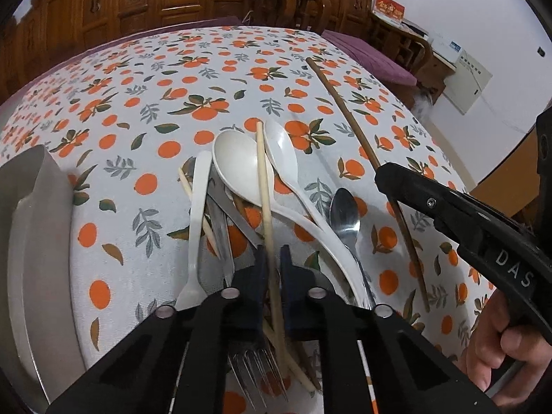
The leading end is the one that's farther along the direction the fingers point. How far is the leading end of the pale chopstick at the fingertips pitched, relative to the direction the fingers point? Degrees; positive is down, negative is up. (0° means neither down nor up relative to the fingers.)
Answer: -50
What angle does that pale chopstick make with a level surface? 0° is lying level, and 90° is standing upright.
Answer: 5 degrees
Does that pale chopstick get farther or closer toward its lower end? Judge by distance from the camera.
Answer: closer
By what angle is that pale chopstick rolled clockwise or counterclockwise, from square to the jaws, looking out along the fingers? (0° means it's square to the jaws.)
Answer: counterclockwise by 8 degrees
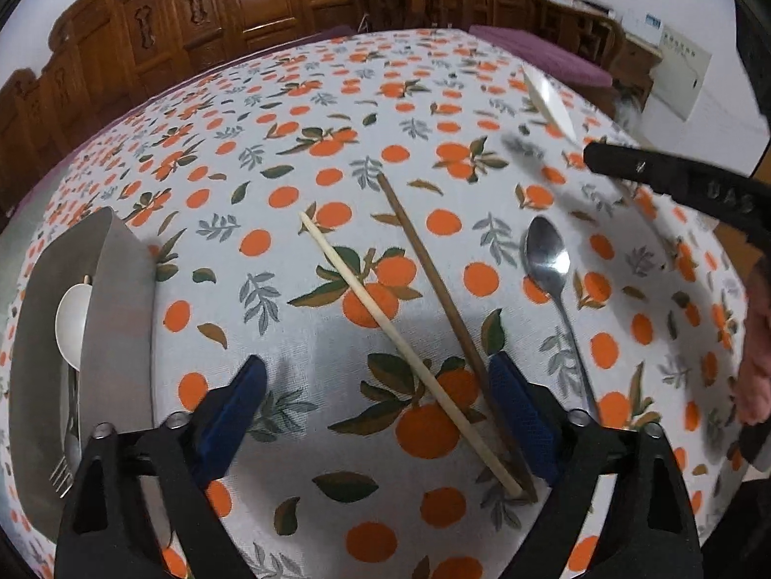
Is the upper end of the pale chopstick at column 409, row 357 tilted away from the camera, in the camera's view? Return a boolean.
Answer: true
